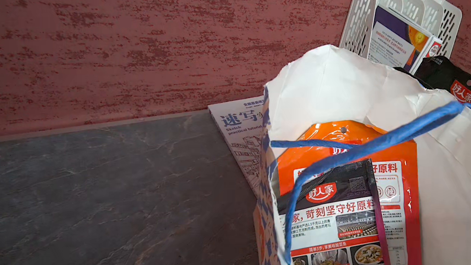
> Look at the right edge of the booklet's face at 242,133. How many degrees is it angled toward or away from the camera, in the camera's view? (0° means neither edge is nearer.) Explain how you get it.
Normal (right, down, forward): (0.01, -0.74, -0.68)
Result: 2° away
